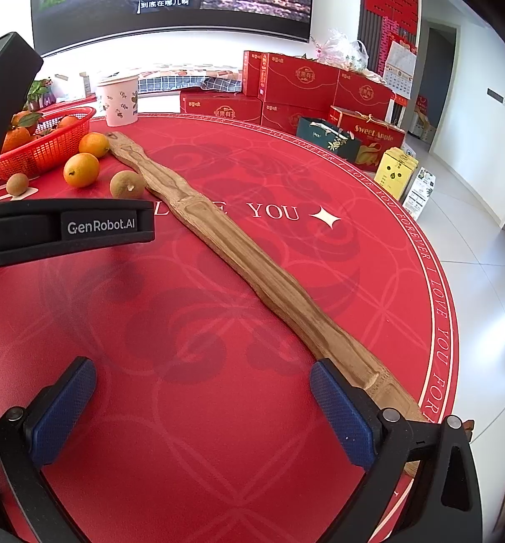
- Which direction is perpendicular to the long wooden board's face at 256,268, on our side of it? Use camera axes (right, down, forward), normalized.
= x=0.14, y=-0.64, z=-0.76
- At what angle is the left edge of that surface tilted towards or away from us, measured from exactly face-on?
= Towards by 11°
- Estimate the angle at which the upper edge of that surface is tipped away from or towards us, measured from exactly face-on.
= Away by 41°
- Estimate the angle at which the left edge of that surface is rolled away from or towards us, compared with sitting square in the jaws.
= Away by 1°
